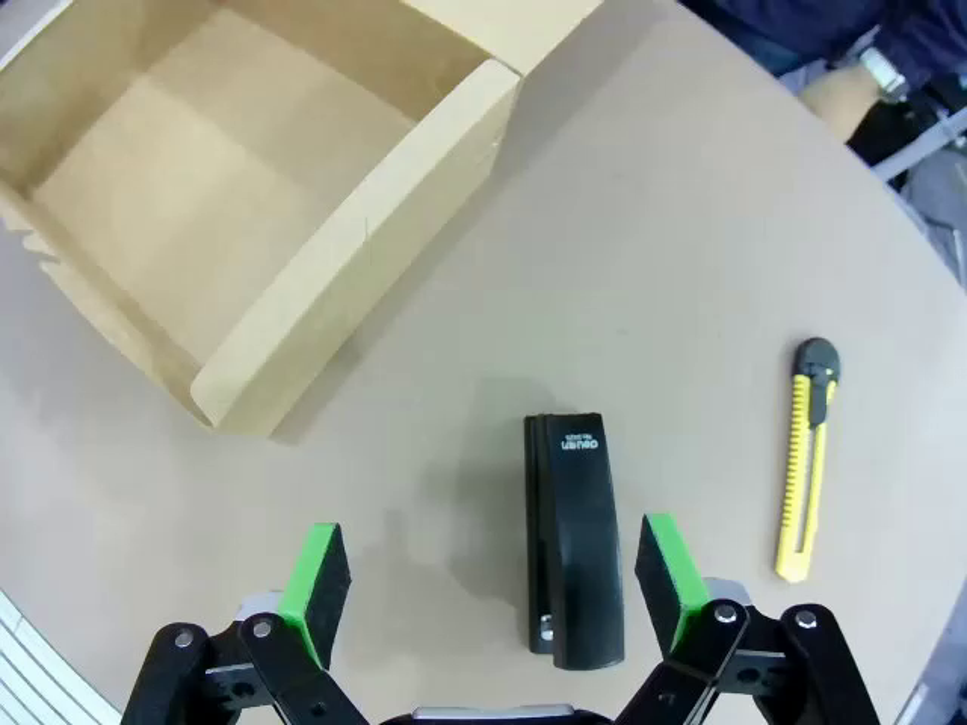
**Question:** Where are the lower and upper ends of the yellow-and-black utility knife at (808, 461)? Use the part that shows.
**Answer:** (790, 582) and (815, 338)

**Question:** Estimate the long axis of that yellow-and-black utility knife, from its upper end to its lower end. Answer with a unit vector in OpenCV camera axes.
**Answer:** (-0.13, 0.98, -0.13)

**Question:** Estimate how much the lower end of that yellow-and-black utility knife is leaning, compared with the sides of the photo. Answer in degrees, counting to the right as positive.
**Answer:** -6

